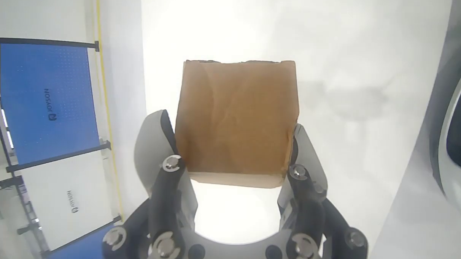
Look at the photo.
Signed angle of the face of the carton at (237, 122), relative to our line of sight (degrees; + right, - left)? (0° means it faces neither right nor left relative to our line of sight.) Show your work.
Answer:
Normal (right, down, forward): x=-0.08, y=-0.17, z=-0.98
Result: -3
